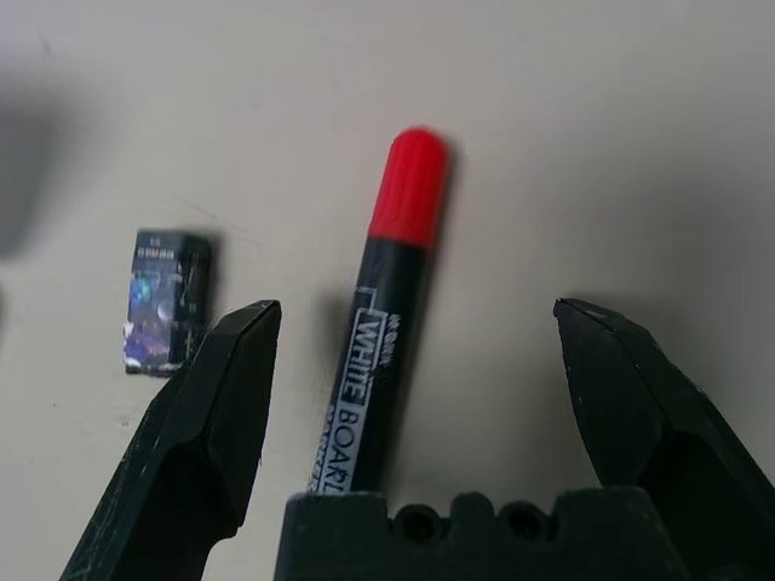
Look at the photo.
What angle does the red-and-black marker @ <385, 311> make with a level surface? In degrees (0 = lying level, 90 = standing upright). 0°
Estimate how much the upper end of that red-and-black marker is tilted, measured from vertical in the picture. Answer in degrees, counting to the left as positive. -12
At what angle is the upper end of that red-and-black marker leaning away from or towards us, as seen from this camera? away by 3°
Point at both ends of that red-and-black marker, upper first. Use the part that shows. <424, 128> and <344, 498>
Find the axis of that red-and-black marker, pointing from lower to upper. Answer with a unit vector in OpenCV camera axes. x=0.21, y=-0.97, z=0.09
